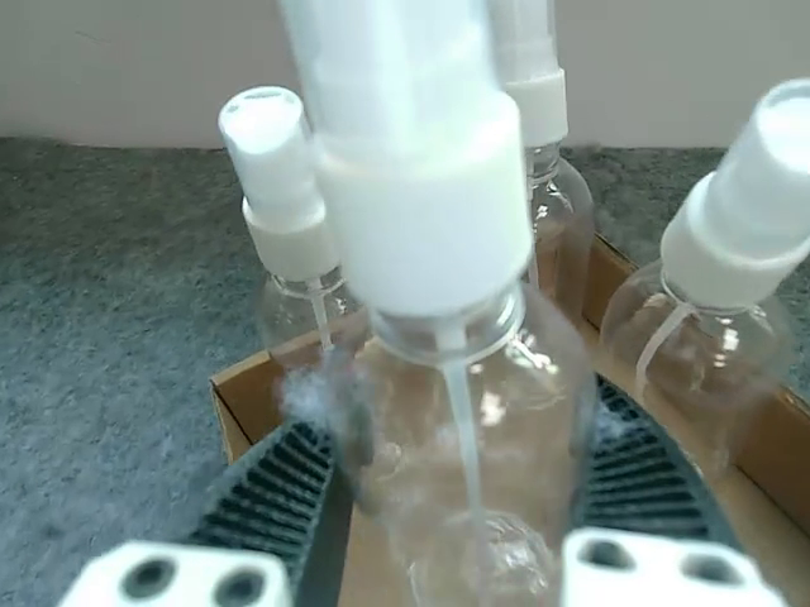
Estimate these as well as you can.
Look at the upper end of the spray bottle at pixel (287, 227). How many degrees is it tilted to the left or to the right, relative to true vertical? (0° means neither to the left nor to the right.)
right by 7°
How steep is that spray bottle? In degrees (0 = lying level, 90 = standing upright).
82°
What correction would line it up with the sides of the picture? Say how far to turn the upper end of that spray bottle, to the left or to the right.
turn it right by 13°
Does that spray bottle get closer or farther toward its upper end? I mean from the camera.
closer
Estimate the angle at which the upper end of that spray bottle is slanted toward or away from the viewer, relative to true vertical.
away by 2°
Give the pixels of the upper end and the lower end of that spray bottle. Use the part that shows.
(256, 87) and (316, 356)
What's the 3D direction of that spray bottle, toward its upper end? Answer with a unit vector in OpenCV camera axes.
(-0.04, -0.73, -0.68)
